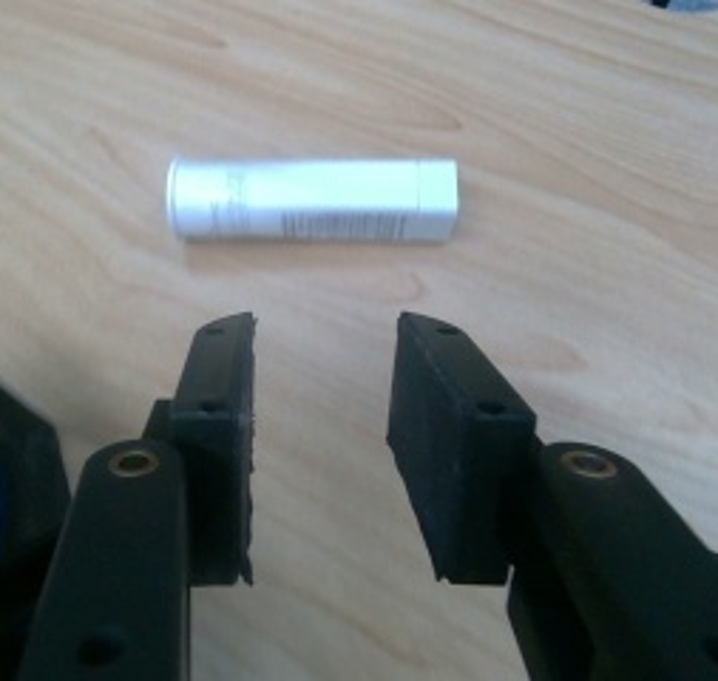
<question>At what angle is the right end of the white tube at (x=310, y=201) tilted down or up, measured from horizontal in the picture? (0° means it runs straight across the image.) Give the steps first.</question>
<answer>Ends: right (x=459, y=201); left (x=166, y=201)
Result: 0 degrees.</answer>
